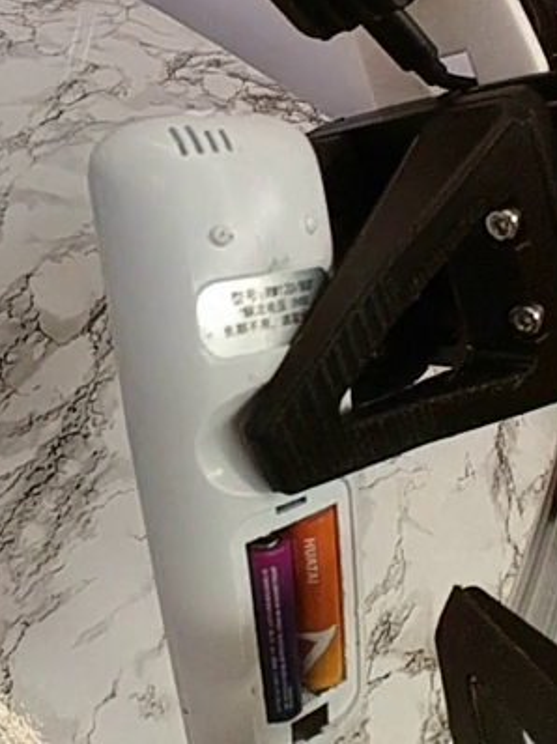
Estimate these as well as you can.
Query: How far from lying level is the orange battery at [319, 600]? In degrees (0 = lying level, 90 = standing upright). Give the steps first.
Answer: Ends: upper [312, 509]; lower [325, 691]
Axis, lower to upper (right, down, forward): (-0.12, -0.97, -0.22)
Up: (0.40, -0.55, -0.73)
Result: 40 degrees.
